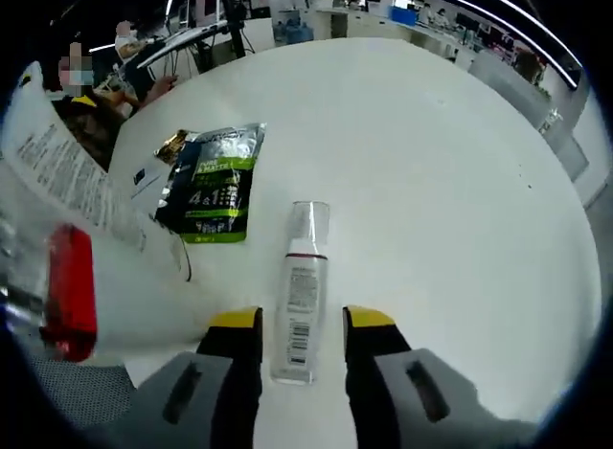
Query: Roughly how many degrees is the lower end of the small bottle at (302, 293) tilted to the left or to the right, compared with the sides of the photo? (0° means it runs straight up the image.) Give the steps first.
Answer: Ends: lower (293, 383); upper (311, 201)
Result: Left by 6 degrees.
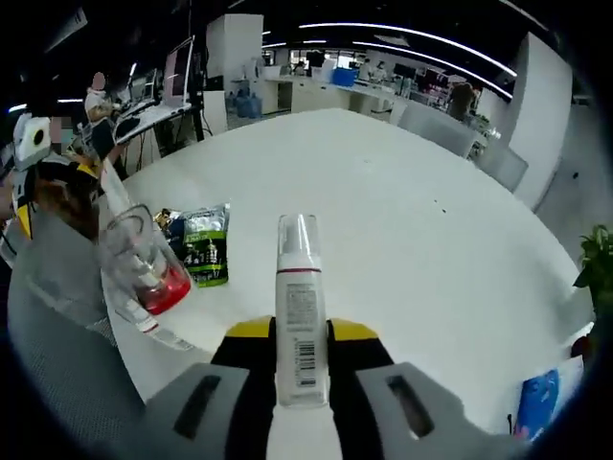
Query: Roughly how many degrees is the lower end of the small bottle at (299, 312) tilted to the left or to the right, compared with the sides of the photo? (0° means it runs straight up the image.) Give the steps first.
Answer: Ends: lower (301, 407); upper (298, 215)
Result: Right by 1 degree.
